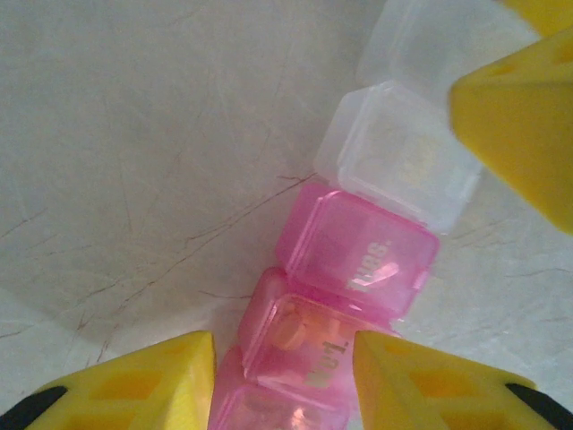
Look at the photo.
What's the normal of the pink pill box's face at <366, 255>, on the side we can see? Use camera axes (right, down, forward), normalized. [0.24, 0.23, -0.95]
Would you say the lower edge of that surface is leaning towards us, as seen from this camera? No.
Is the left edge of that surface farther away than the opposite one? No.
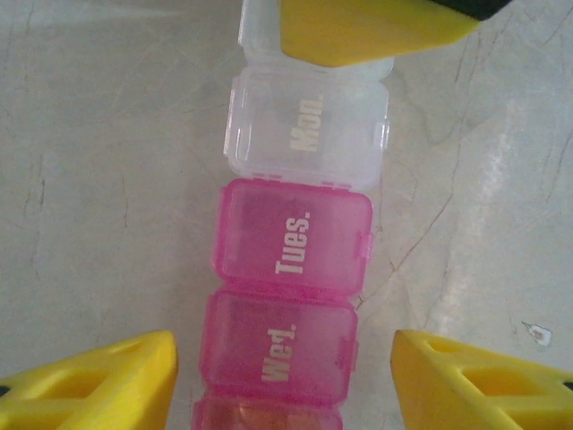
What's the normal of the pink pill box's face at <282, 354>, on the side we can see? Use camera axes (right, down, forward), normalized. [0.02, 0.00, -1.00]
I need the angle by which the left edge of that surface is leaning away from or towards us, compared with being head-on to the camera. Towards by 1 degree.
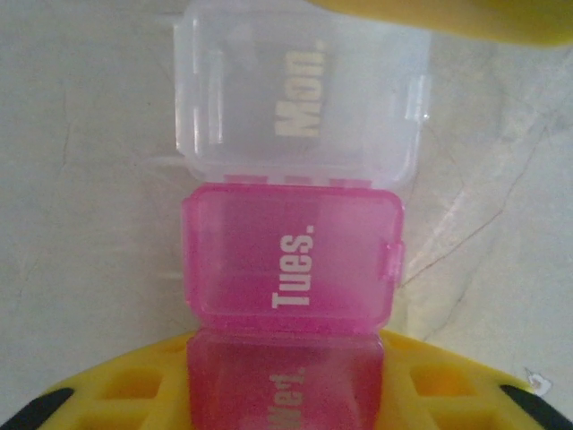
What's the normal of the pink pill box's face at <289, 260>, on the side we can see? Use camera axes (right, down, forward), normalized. [0.02, 0.24, -0.97]
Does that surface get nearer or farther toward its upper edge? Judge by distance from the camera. Nearer.
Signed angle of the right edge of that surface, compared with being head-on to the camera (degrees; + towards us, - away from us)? -2
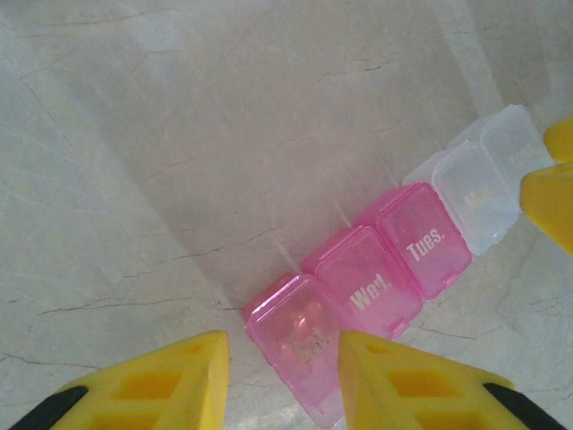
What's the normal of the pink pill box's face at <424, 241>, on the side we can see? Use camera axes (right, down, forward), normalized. [0.23, -0.05, -0.97]
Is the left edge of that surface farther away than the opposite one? No.
